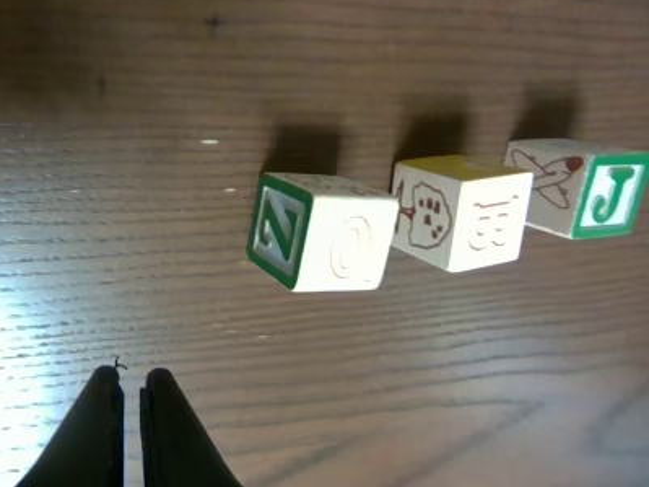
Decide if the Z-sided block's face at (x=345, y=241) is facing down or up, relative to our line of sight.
Down

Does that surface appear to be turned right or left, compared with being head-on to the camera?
Right

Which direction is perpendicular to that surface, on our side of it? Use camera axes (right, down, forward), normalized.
(0.56, 0.31, -0.76)

